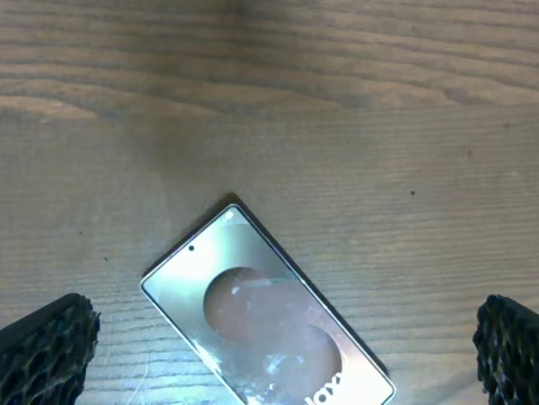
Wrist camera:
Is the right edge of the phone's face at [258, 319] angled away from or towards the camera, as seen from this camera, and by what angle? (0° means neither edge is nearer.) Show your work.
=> Normal (right, down, forward): x=0.07, y=0.05, z=-1.00
Result: away by 3 degrees
